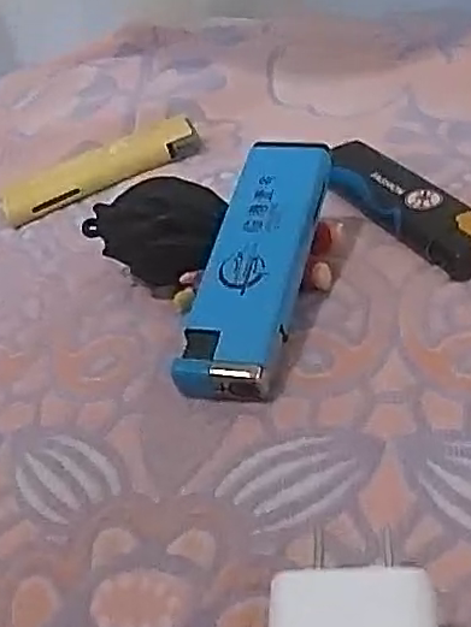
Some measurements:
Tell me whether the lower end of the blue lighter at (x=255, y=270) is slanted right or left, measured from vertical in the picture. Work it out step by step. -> Ends: lower (x=217, y=404); upper (x=297, y=137)
Result: left
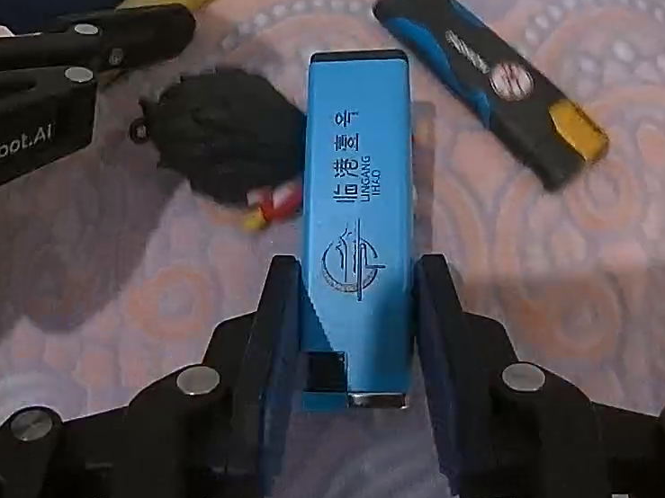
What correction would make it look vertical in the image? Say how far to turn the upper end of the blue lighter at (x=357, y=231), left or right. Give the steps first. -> Ends: upper (x=354, y=50); lower (x=360, y=411)
Result: turn it 1 degree right
